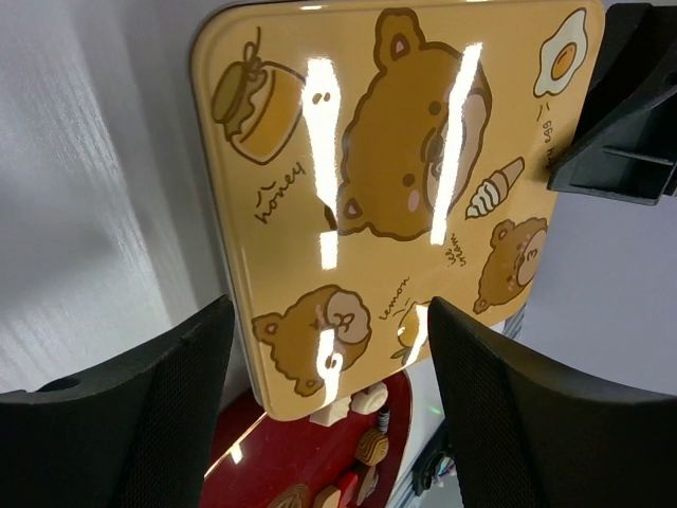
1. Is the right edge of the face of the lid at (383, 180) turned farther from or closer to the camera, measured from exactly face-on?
farther from the camera
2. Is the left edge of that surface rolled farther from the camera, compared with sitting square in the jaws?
no
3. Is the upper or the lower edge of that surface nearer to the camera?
the upper edge
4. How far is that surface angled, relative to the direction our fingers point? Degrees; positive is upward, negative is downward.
23
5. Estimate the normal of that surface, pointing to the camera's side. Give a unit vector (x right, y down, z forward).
(0.49, 0.40, -0.77)
